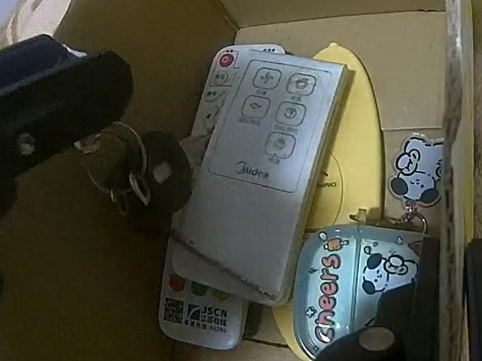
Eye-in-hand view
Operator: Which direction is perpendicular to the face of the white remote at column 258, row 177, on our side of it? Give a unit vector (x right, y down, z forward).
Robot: x=-0.39, y=-0.32, z=-0.86
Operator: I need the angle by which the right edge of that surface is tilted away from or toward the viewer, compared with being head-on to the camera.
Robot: Toward the viewer by 22°
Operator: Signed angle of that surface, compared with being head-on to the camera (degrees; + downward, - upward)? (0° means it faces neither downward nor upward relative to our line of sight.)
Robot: -20
